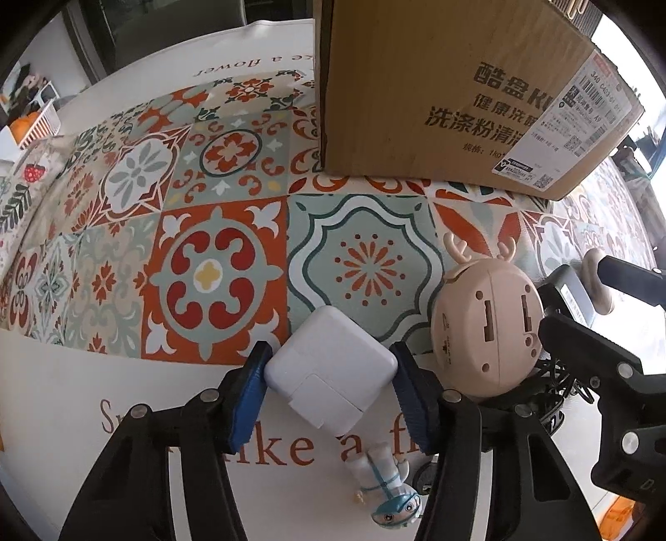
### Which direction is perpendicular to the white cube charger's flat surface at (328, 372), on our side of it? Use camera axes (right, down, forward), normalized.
x=0.01, y=-0.36, z=-0.93

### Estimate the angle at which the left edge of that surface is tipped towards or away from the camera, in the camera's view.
0°

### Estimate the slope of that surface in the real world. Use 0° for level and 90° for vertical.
3°

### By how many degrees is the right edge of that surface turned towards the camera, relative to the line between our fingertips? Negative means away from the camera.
1

